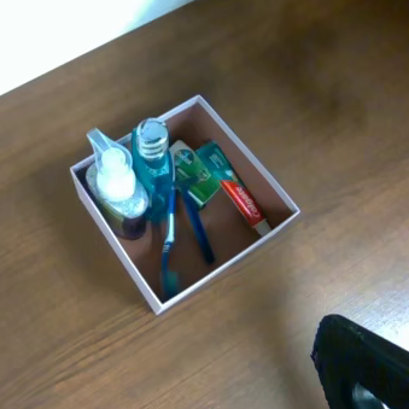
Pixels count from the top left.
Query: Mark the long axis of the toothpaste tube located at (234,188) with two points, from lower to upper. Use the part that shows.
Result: (266,233) and (204,144)
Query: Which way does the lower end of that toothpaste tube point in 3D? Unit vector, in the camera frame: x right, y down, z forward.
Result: x=0.56, y=0.83, z=-0.03
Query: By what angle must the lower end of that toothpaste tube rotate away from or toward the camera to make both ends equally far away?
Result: turn it 1 degree away from the camera
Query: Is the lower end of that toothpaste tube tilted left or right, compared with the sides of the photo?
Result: right
